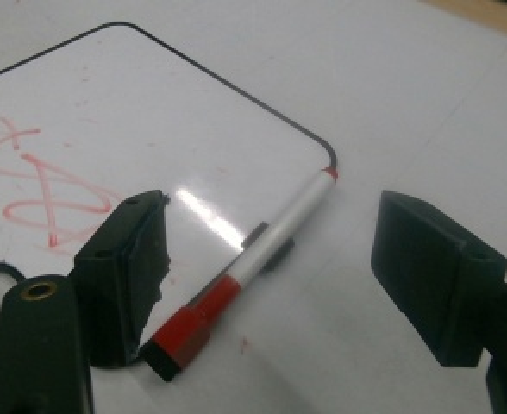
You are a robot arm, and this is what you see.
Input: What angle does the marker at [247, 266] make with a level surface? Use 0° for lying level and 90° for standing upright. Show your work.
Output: Ends: upper [335, 170]; lower [153, 368]
Axis, lower to upper (right, down, forward): [0.62, -0.60, 0.51]
Up: [0.08, -0.57, -0.82]
Result: 2 degrees
